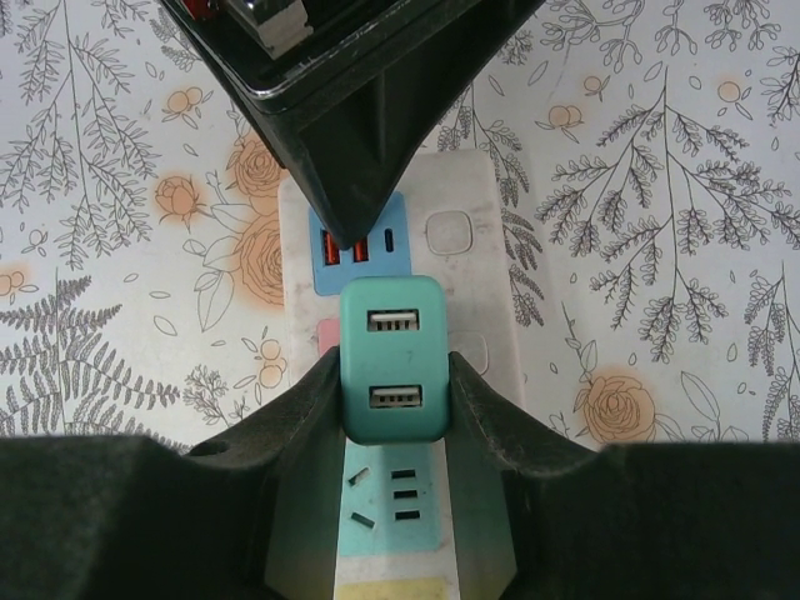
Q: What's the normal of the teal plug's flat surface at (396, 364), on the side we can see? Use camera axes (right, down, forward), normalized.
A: x=-0.05, y=-0.15, z=-0.99
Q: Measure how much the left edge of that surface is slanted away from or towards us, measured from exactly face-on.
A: away from us by 3 deg
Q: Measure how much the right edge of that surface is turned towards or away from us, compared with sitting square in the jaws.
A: towards us by 3 deg
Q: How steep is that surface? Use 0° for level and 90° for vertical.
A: 2 deg
